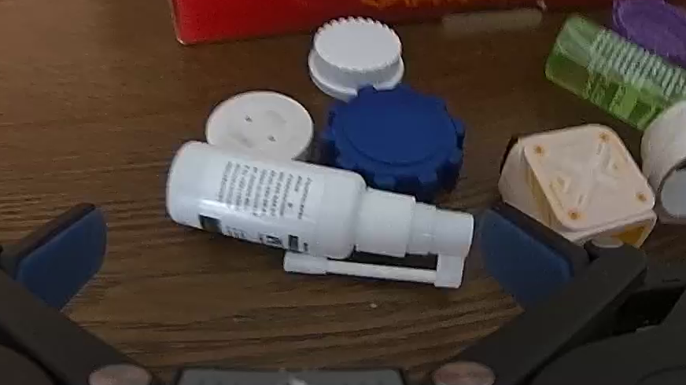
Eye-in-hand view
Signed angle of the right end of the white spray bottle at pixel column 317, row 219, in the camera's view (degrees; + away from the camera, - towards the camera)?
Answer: 4
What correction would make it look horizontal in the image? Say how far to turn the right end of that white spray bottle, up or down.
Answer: Turn it 16 degrees up.
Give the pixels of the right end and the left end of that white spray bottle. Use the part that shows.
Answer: column 468, row 260 and column 168, row 171
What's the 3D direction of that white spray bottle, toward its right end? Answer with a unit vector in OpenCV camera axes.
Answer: x=0.95, y=0.29, z=0.09
